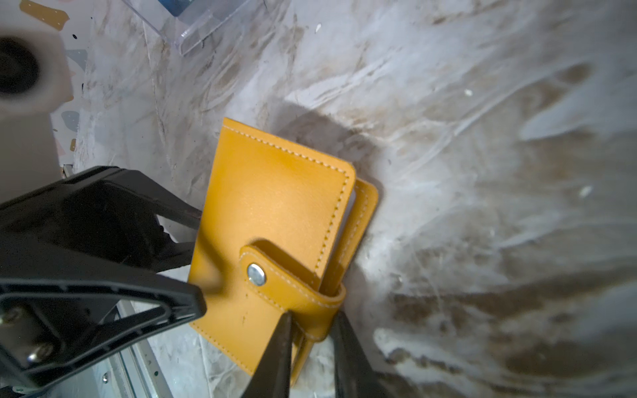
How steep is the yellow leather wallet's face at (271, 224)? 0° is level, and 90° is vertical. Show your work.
Normal (right, down, forward): (-0.40, 0.08, -0.91)
Up: (-0.55, -0.03, -0.84)
Result: 12 degrees
